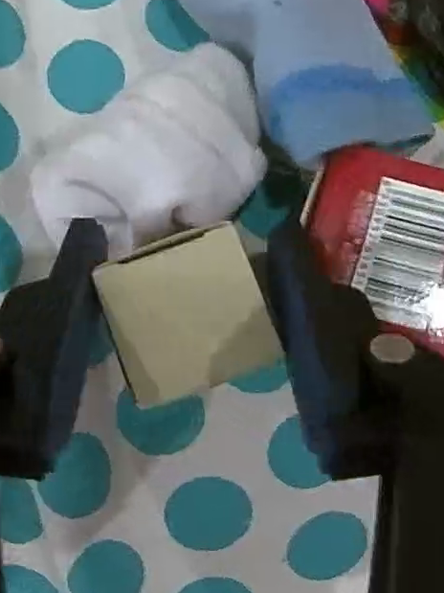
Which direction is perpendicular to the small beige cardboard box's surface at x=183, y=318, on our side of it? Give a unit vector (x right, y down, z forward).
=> x=0.10, y=0.06, z=-0.99
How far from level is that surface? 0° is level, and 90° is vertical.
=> 5 degrees.
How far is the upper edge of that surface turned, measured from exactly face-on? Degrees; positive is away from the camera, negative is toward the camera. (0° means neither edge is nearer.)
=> -5
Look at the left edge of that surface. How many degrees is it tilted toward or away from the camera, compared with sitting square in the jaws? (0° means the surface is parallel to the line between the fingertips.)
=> Toward the camera by 1 degree.
